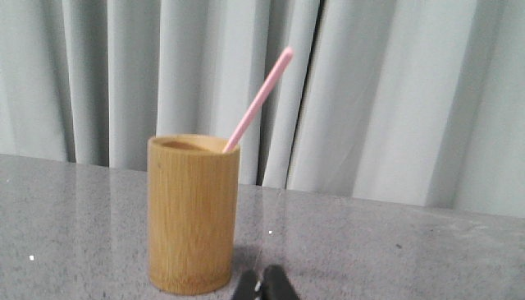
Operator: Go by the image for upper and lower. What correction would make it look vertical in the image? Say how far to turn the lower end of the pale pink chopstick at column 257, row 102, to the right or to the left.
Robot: Turn it 32° right
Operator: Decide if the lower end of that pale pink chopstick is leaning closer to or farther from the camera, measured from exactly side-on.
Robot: Farther
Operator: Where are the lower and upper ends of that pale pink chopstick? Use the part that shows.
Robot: column 225, row 153 and column 291, row 48
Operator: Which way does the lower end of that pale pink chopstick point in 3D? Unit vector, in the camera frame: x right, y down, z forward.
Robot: [-0.53, 0.76, 0.38]
